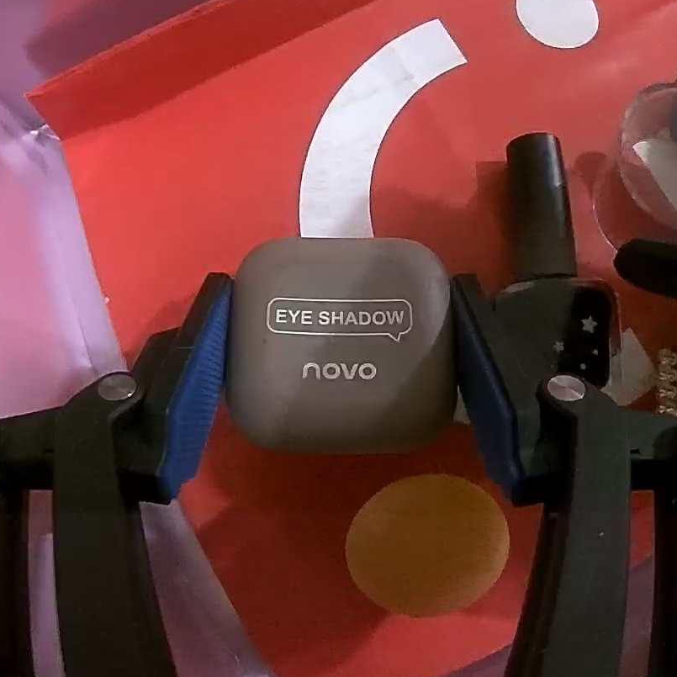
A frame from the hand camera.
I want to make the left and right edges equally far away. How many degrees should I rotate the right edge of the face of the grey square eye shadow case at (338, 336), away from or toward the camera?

Turn it toward the camera by 2°

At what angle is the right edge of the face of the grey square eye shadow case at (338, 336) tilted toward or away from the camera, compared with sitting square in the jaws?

Away from the camera by 1°

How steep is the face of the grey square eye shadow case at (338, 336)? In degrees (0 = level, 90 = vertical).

13°

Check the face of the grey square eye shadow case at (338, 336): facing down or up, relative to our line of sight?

Up

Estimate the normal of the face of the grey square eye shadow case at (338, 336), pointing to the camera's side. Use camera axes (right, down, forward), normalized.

(0.03, -0.27, -0.96)

